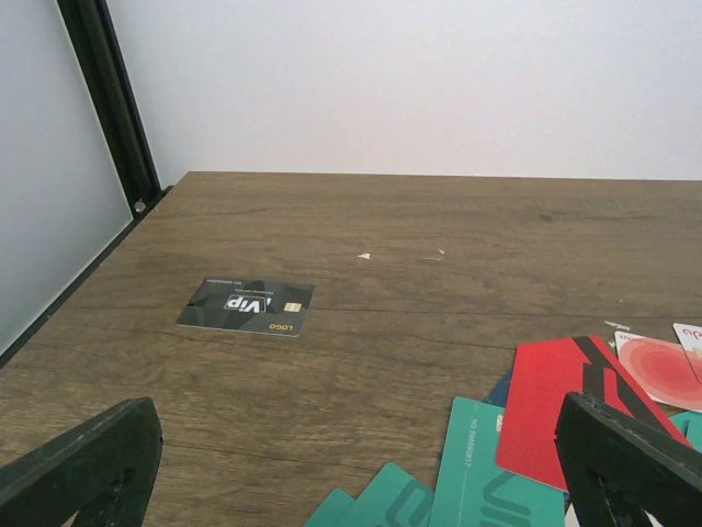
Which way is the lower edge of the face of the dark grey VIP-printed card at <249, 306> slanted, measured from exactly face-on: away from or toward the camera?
Toward.
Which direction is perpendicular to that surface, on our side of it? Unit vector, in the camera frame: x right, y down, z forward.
(-0.02, -0.82, -0.57)
